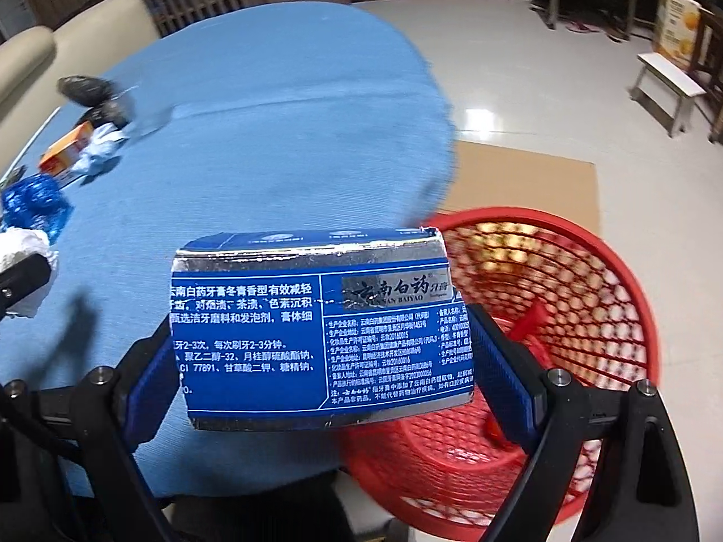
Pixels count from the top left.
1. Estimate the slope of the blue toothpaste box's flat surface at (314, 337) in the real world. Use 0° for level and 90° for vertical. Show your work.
Normal (right, down, forward): x=0.19, y=-0.16, z=-0.97
Up: x=-0.16, y=-0.49, z=-0.86
Result: 29 deg
